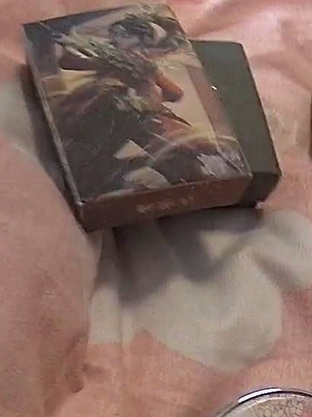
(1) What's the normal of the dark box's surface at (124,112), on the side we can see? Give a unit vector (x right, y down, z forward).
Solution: [0.14, -0.45, -0.88]
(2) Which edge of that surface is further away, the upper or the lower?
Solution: the upper edge
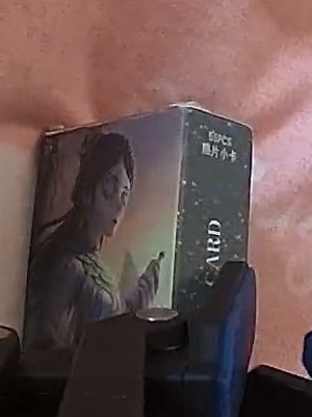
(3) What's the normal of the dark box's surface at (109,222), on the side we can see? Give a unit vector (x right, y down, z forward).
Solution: [-0.74, -0.18, -0.65]
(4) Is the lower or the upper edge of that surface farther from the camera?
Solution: the upper edge
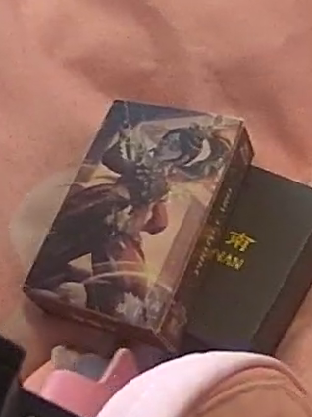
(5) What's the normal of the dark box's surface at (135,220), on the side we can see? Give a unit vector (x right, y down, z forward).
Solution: [-0.29, -0.48, -0.83]
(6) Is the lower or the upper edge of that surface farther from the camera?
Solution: the upper edge
